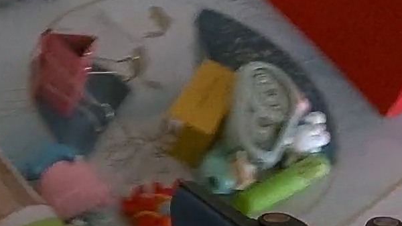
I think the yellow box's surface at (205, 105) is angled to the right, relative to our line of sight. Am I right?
Yes
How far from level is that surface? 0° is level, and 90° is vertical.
5 deg
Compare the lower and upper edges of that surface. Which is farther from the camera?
Upper
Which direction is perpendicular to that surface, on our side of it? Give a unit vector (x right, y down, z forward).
x=0.25, y=-0.70, z=-0.67
